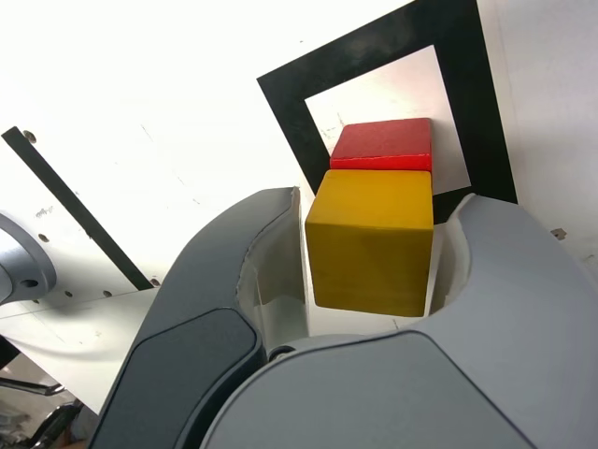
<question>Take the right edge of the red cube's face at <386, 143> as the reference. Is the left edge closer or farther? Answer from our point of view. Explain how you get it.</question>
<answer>Normal (right, down, forward): [-0.18, -0.82, -0.54]
Result: farther</answer>
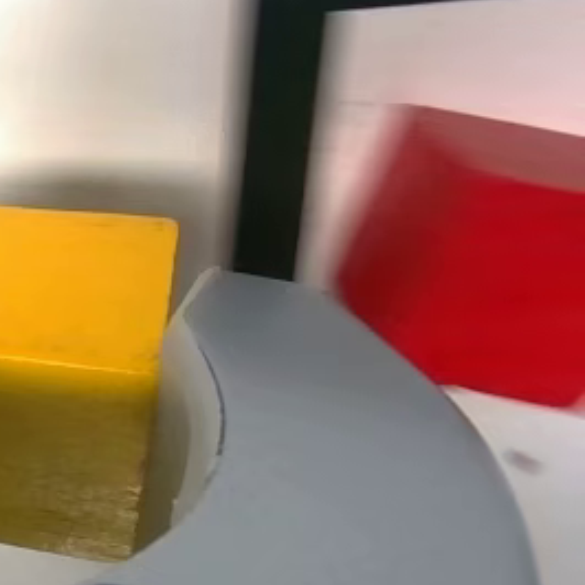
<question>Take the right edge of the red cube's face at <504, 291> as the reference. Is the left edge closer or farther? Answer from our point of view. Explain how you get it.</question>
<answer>Normal (right, down, forward): [0.07, 0.48, -0.88]
Result: closer</answer>
